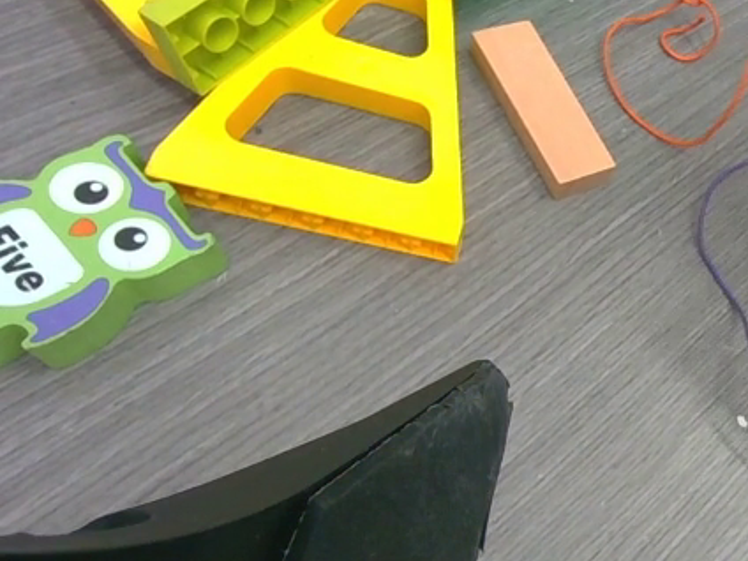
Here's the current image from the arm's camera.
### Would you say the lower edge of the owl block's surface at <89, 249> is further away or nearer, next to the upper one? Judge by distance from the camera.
nearer

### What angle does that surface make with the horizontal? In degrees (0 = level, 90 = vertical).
0°

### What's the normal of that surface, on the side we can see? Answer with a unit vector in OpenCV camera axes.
x=-0.06, y=-0.41, z=-0.91

